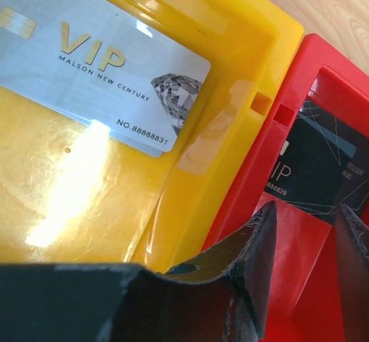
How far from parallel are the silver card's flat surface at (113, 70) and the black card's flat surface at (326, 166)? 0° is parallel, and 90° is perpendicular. 2°
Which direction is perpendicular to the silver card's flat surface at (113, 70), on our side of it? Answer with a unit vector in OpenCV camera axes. x=0.14, y=0.19, z=-0.97
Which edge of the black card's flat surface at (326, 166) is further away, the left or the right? Right
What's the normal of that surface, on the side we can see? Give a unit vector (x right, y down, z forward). x=0.12, y=0.16, z=-0.98
